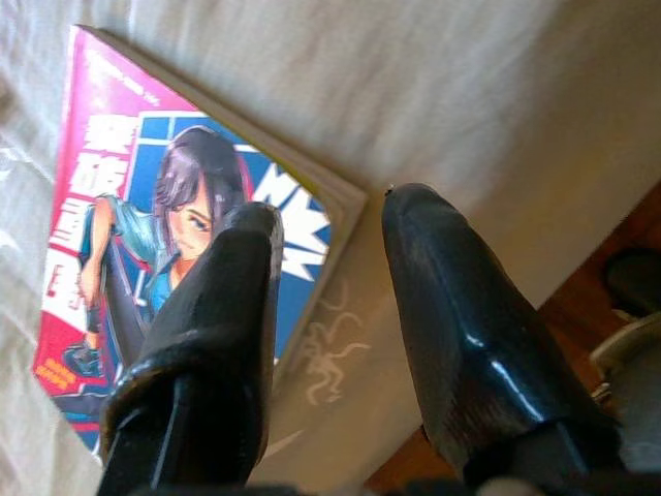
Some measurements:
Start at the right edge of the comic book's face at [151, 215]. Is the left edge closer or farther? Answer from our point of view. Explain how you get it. Normal (right, down, forward): x=-0.48, y=0.20, z=-0.86
Result: Farther
